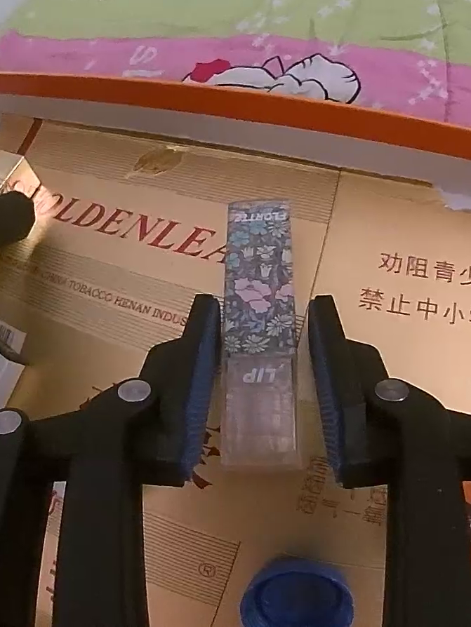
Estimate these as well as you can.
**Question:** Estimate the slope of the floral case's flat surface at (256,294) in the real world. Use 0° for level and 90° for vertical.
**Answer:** 3 deg

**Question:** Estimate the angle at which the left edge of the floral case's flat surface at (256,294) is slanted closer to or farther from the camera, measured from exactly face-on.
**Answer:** 7 deg farther from the camera

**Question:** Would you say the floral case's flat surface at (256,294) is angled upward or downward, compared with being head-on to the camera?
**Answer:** upward

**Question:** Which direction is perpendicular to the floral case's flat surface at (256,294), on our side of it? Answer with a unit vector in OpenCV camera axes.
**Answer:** (-0.16, -0.35, -0.92)

